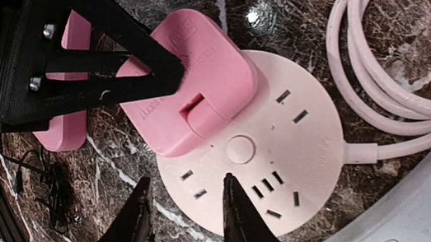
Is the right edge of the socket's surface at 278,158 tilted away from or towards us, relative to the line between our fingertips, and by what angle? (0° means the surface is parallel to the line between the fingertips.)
Towards us by 28°.
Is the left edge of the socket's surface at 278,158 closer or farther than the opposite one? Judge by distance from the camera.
Farther.
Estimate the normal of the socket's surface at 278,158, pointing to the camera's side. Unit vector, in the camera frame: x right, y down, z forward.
x=-0.38, y=0.04, z=-0.92
